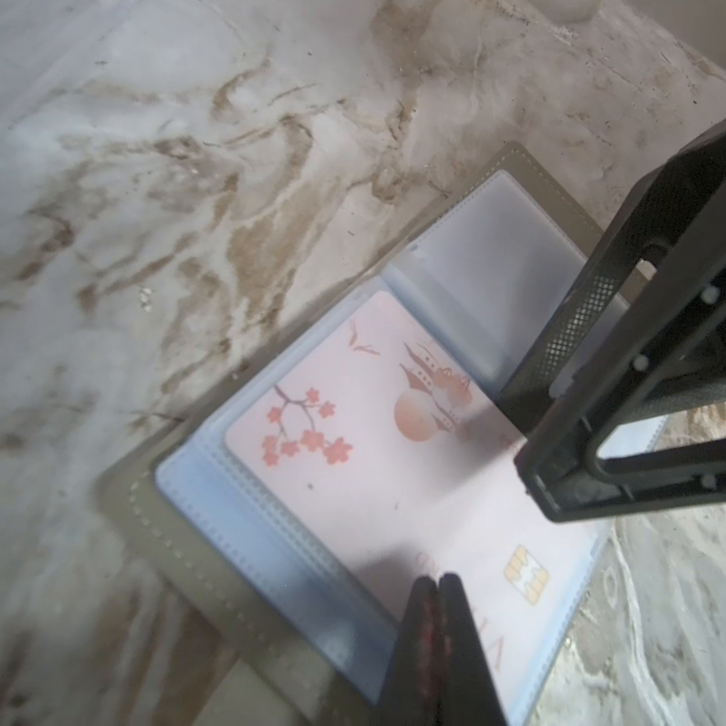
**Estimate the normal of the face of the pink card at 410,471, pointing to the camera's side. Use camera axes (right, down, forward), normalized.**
x=0.23, y=-0.32, z=-0.92

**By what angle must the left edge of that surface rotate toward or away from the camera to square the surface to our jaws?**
Turn it 22° away from the camera.

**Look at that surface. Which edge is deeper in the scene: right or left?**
Right.

